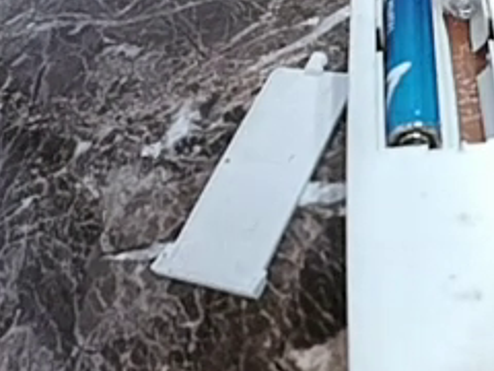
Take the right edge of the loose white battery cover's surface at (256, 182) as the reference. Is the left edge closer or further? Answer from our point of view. further
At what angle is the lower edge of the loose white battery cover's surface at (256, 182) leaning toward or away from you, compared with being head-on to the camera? toward me by 40 degrees
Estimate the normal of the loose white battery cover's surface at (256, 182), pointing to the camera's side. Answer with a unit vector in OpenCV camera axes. (-0.35, -0.60, -0.72)
